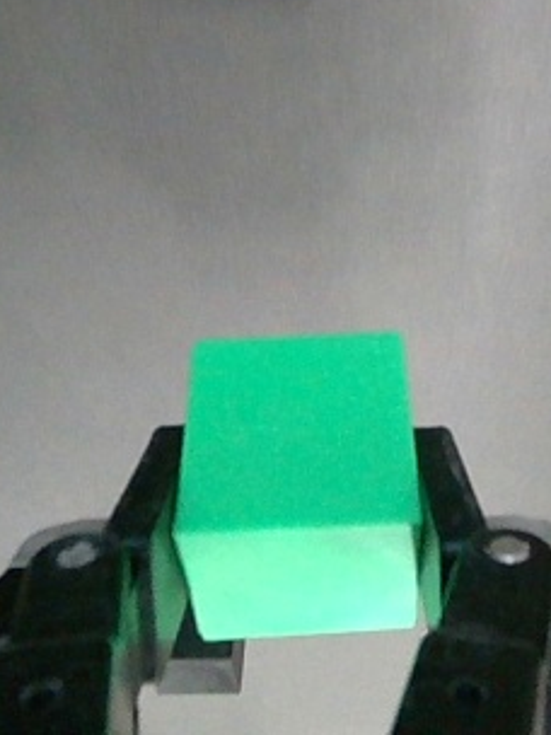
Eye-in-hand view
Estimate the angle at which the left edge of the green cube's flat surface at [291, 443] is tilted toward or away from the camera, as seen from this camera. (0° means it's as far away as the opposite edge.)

6 deg away.

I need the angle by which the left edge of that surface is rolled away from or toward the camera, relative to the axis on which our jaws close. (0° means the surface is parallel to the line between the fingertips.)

1 deg away.

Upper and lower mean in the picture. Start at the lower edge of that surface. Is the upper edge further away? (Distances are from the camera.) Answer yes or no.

Yes.

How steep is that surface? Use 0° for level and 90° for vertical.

90 deg.

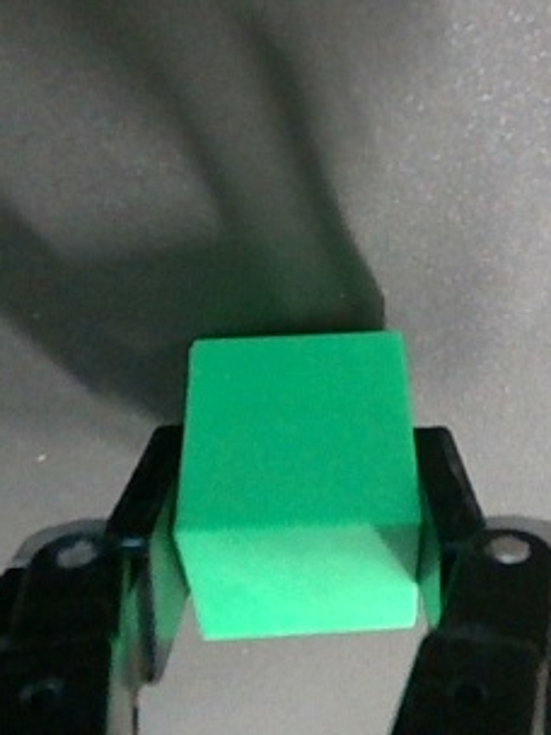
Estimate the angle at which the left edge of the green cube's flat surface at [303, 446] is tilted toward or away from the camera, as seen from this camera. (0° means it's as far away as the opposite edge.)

1 deg away.

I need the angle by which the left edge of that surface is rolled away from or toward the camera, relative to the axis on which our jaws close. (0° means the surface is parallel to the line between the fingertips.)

3 deg toward.

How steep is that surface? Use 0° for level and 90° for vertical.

84 deg.

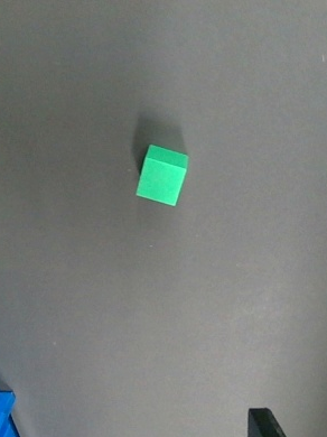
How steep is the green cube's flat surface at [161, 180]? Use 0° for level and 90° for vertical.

2 deg.

